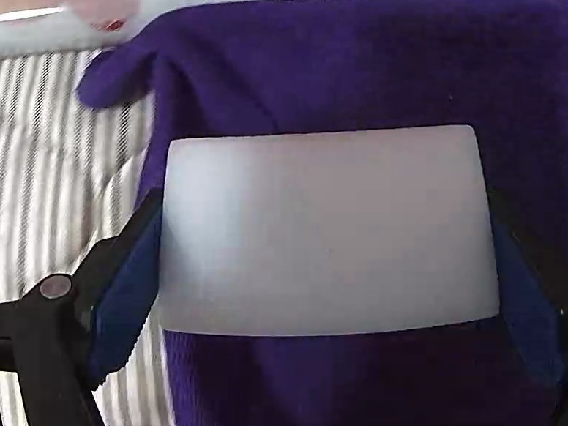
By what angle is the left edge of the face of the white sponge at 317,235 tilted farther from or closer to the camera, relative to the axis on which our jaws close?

0 degrees

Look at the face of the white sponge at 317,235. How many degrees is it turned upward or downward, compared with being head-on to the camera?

up by 5 degrees

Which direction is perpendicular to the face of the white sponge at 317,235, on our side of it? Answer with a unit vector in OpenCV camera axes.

[-0.07, -0.13, -0.99]

